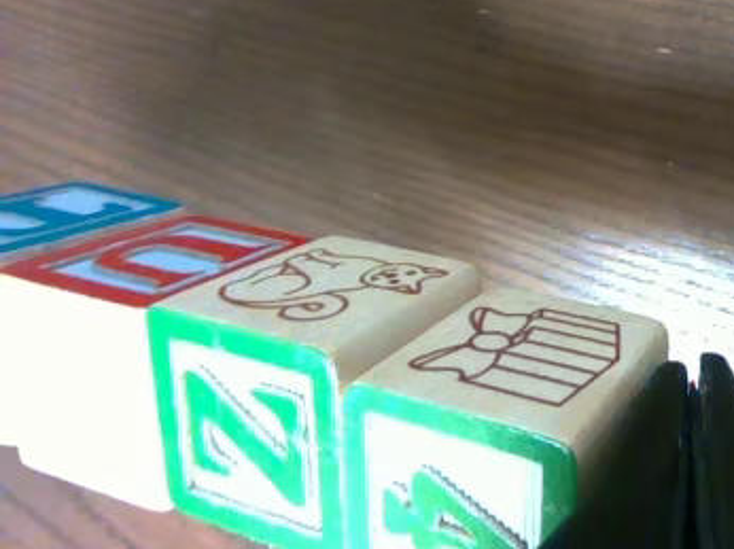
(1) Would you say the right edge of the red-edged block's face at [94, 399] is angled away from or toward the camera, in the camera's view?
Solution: toward the camera
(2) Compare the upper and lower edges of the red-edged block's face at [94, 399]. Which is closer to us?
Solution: the upper edge
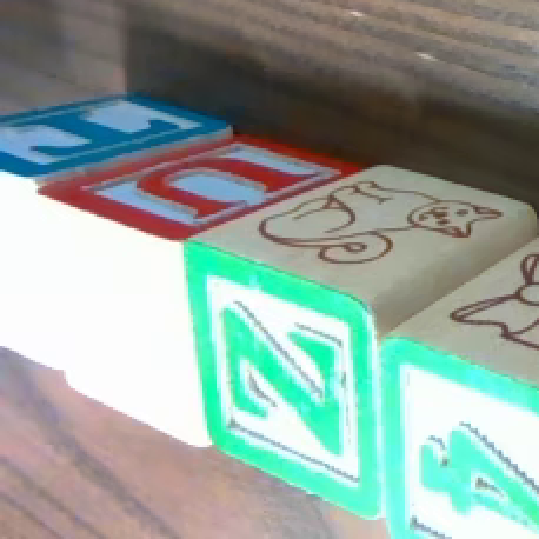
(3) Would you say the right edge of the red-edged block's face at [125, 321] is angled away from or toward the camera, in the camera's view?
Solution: toward the camera
